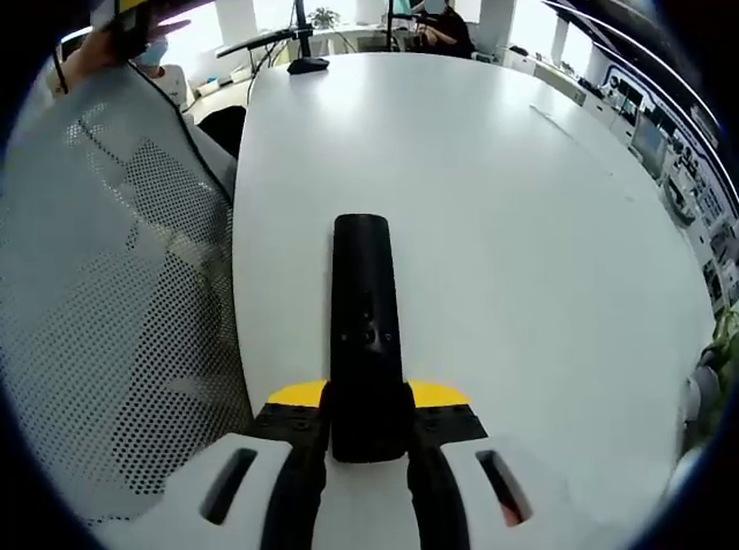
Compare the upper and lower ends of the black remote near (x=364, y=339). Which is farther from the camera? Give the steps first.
Ends: lower (x=371, y=462); upper (x=359, y=214)
Axis, upper to lower (right, down, forward): (0.05, 0.90, -0.44)
Result: the upper end
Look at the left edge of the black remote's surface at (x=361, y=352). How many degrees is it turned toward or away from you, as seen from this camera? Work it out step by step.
Normal (right, down, forward): (0.02, -0.43, -0.90)
Result: 0°
